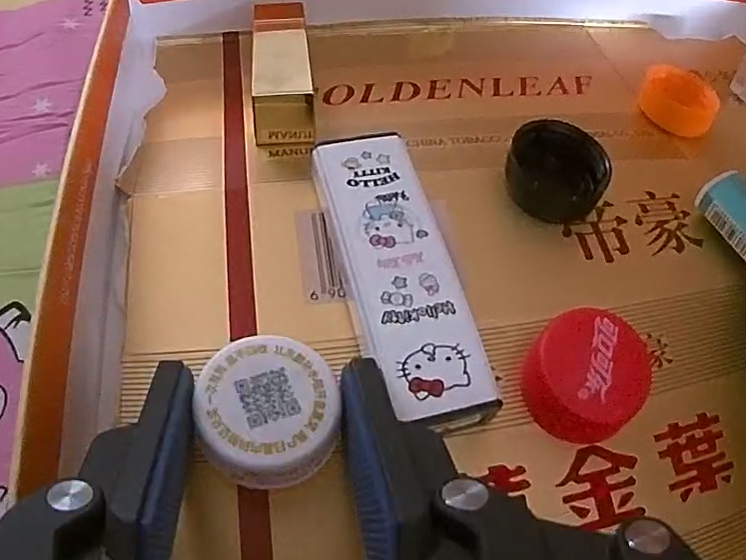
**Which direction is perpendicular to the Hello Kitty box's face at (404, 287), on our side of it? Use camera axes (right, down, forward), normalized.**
x=0.12, y=-0.53, z=-0.84

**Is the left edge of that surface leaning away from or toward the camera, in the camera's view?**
Toward.

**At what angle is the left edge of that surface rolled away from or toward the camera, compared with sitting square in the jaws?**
Away by 2 degrees.

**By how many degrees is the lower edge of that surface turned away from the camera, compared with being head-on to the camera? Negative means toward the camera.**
-32

